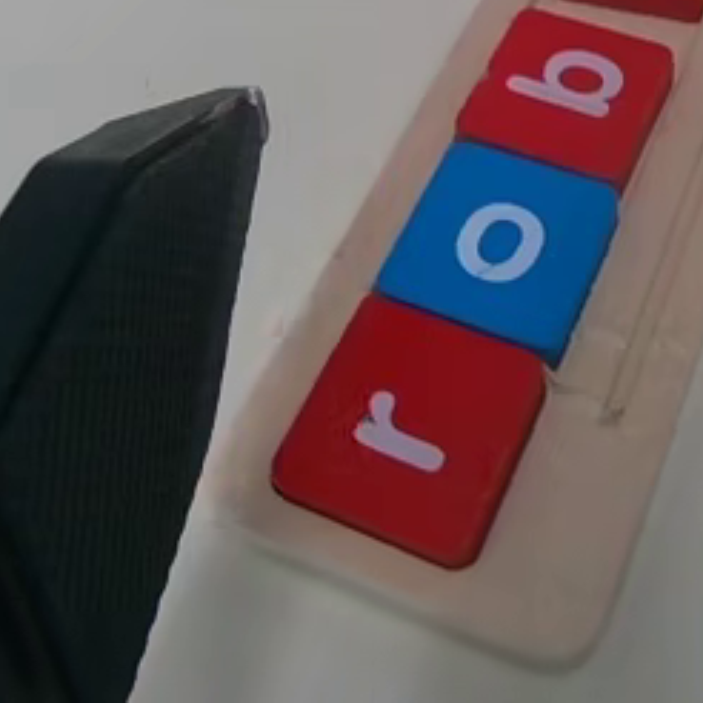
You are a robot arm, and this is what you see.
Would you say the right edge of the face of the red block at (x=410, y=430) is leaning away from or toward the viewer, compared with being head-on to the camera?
Toward.
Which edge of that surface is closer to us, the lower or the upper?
Lower.
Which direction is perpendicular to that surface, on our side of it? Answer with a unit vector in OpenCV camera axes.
[-0.20, -0.41, -0.89]
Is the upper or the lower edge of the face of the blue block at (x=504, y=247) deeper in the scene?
Upper.
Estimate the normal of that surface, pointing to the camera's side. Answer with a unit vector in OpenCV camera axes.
[-0.20, -0.44, -0.88]
